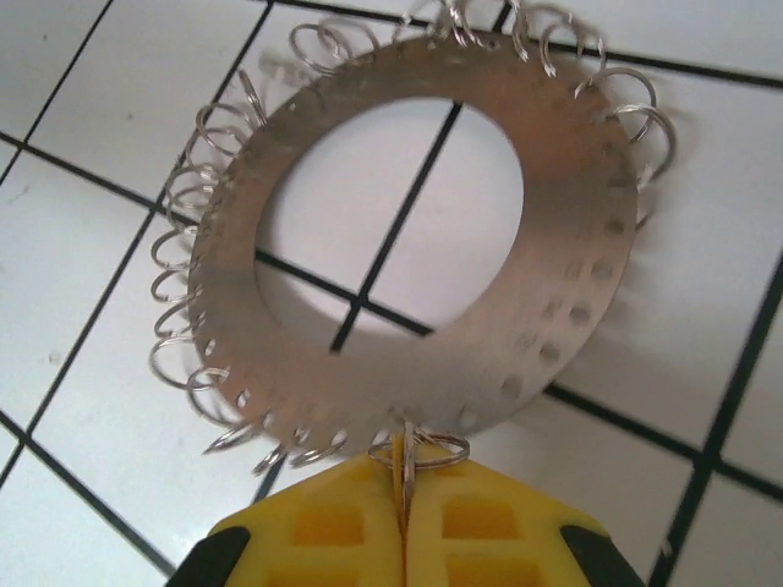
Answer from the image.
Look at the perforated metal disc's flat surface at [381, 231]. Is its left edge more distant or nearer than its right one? more distant
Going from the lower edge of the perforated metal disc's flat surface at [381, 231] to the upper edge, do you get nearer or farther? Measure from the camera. farther
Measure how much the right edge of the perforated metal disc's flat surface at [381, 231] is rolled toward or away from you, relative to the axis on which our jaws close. 17° toward me
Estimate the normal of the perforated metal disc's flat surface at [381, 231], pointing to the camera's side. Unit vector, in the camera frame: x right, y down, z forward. x=-0.31, y=-0.26, z=-0.91
